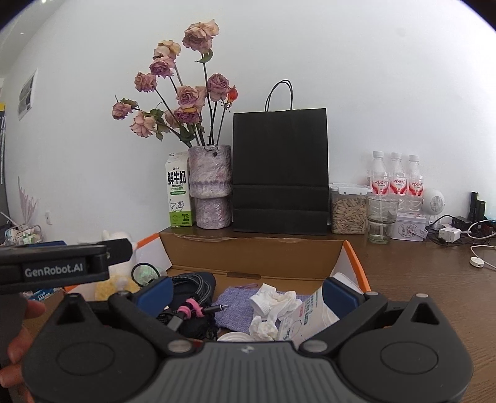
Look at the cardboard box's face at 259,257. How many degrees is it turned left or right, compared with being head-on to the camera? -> 12° left
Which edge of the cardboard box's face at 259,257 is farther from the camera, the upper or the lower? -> lower
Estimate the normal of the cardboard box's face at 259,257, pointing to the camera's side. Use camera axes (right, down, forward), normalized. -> (-0.24, 0.17, -0.95)
